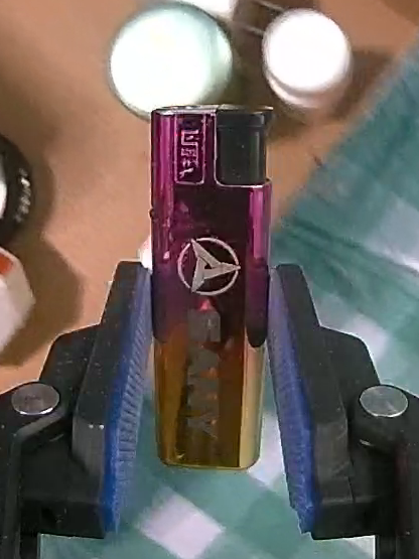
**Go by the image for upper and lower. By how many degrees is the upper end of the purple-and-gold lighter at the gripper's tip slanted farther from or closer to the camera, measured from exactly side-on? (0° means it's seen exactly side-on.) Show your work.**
Ends: upper column 216, row 106; lower column 207, row 468
Axis, lower to upper (right, down, forward): (0.02, -0.98, -0.21)
Result: Closer by 14 degrees

